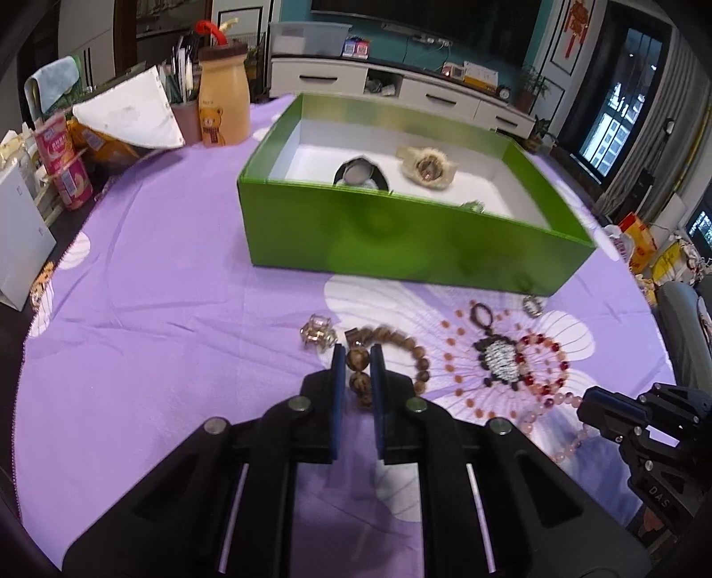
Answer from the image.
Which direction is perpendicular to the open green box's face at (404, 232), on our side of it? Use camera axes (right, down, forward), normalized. (-0.01, 0.82, -0.58)
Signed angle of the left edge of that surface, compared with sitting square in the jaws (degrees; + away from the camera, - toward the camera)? 1
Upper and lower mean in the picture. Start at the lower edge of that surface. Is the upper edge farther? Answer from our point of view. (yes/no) no
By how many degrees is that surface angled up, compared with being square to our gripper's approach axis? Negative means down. -38
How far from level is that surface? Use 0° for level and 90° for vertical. 90°
